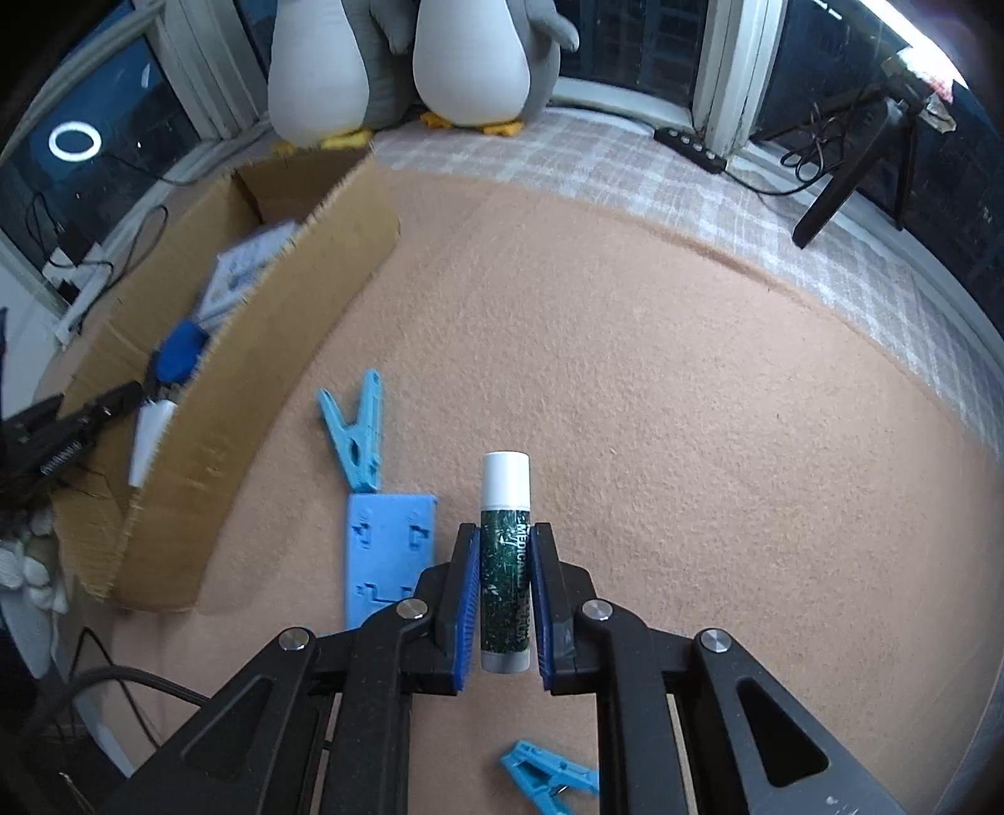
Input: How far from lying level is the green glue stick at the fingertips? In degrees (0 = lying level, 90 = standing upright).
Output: 6°
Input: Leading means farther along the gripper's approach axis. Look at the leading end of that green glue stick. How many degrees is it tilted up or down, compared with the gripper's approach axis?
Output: 61° up
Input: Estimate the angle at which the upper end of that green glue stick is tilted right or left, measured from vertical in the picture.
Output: 0°
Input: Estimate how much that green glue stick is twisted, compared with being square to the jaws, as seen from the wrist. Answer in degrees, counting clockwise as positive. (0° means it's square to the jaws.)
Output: 0
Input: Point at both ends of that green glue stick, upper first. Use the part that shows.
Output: (x=505, y=451) and (x=504, y=673)
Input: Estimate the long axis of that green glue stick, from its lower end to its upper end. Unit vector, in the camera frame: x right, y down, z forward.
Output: [0.00, -0.95, 0.32]
